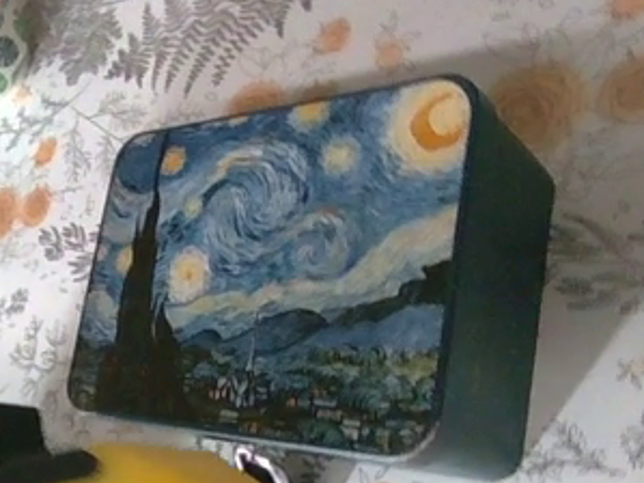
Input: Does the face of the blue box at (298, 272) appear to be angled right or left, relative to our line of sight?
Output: left
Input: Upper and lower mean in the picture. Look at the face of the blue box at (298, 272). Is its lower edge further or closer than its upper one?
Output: closer
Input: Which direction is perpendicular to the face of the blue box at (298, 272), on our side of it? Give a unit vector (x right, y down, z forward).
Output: [-0.54, -0.31, -0.78]
